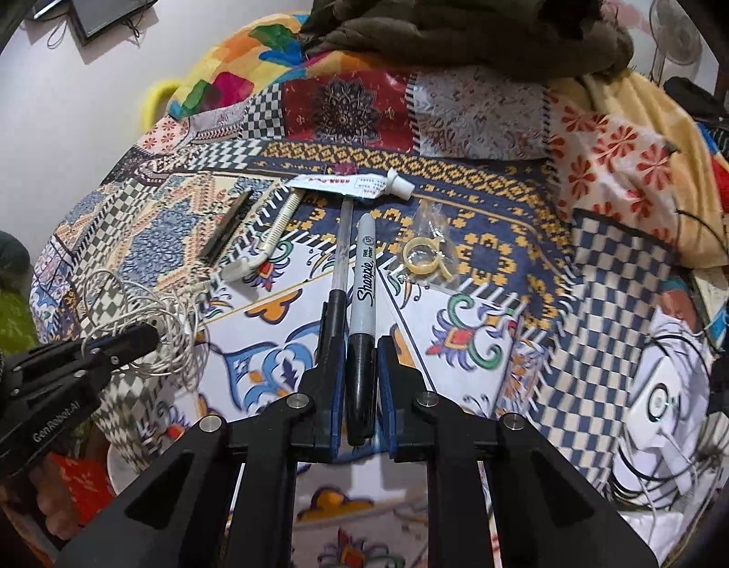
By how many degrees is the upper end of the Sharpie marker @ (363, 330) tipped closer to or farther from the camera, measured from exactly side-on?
33° farther from the camera.

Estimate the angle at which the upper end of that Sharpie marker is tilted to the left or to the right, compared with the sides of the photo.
2° to the right.

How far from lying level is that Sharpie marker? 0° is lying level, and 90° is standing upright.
8°.

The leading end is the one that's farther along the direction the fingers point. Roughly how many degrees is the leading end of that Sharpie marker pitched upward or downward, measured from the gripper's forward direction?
37° upward.

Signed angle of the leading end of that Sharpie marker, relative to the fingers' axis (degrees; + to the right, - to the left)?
3

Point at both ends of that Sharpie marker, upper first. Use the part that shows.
(366, 213) and (360, 446)

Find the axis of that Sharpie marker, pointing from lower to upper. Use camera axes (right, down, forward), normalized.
[0.02, -0.80, 0.60]

